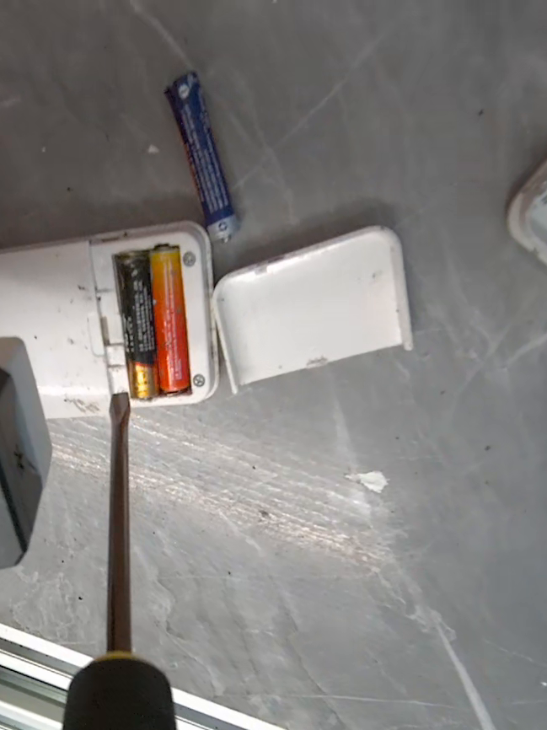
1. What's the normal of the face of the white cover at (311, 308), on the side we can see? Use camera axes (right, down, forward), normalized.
x=-0.01, y=0.18, z=-0.98
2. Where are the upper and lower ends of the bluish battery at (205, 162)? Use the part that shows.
(180, 76) and (227, 240)
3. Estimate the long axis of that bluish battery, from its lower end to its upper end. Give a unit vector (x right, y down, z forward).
x=-0.29, y=-0.92, z=-0.25
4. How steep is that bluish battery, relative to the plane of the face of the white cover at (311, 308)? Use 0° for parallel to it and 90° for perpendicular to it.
5 degrees
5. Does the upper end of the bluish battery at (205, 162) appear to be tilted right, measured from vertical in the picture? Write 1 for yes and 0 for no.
0
